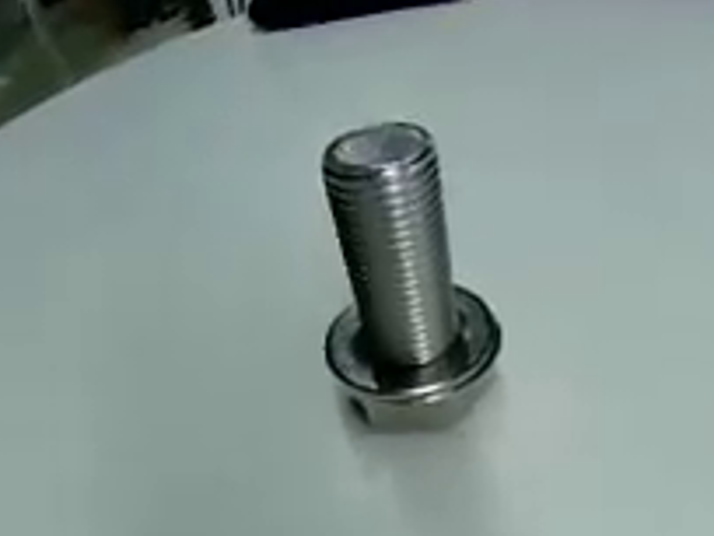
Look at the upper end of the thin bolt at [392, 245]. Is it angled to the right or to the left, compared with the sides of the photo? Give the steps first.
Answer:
Ends: upper [362, 128]; lower [422, 366]
Result: Left
